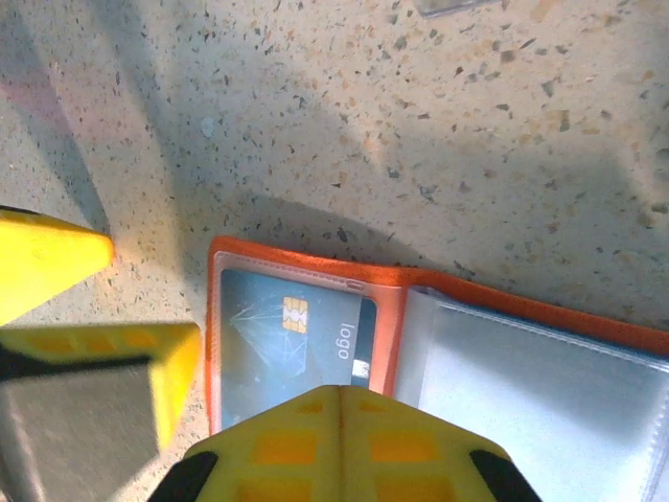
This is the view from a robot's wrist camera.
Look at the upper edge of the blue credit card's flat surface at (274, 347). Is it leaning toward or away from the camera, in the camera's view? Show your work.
Normal (right, down, forward): [-0.44, 0.18, -0.88]
Result: Toward the camera.
